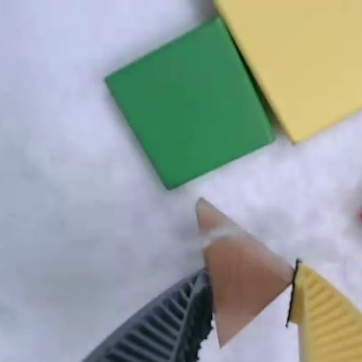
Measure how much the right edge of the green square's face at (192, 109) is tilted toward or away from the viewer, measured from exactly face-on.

6° toward.

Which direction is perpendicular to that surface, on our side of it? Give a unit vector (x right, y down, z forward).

[-0.13, 0.31, -0.94]

